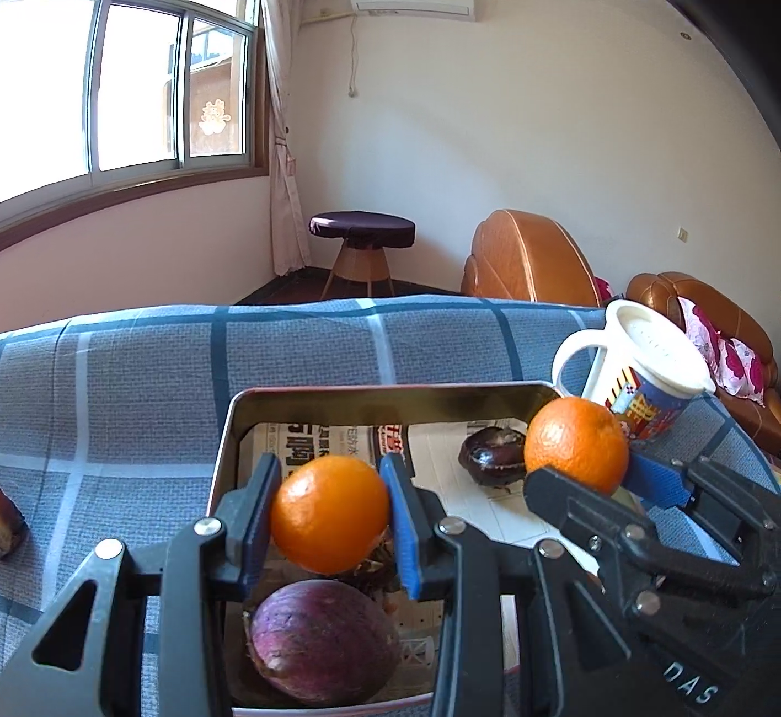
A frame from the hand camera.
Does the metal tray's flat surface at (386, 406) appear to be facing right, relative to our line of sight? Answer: Yes.
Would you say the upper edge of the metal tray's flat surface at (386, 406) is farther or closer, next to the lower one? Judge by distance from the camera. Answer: Closer.
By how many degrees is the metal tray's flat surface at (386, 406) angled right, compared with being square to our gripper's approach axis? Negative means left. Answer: 4
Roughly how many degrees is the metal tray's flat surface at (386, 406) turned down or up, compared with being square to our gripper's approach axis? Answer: Down by 28°.
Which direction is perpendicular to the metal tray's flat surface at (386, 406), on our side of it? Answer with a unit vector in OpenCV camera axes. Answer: x=0.21, y=0.64, z=-0.74
